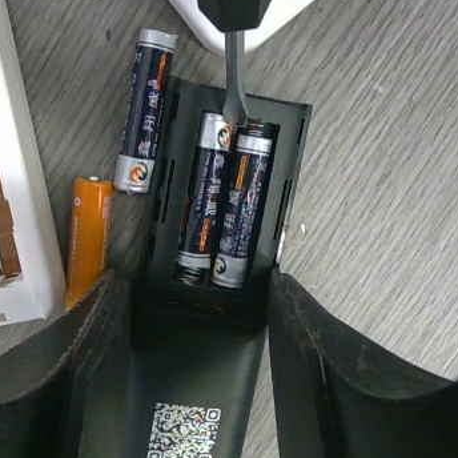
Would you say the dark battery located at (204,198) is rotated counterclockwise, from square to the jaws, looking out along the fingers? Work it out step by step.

Ends: upper (220,113); lower (189,283)
Axis, lower to upper (right, down, forward): x=0.19, y=-0.97, z=-0.16
Fingers: x=-0.03, y=-0.78, z=0.63
Result: nope

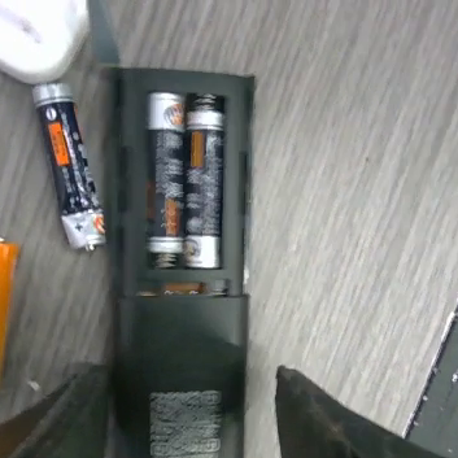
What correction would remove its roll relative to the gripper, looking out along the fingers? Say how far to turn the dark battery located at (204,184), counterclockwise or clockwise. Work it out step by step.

Ends: upper (207,95); lower (202,268)
Axis, lower to upper (right, down, forward): x=0.03, y=-1.00, z=0.01
Fingers: x=-0.04, y=-0.65, z=0.76
Result: turn it CCW by 2°

